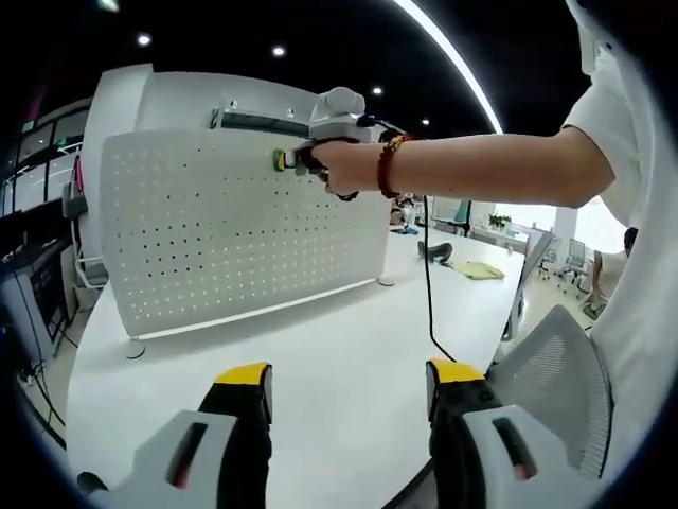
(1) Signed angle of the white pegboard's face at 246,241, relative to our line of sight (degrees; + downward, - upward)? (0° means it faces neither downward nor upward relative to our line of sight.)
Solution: 13
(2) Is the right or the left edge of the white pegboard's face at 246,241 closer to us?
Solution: Left
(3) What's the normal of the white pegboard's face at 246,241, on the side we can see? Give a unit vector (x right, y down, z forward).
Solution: (0.64, 0.27, -0.72)
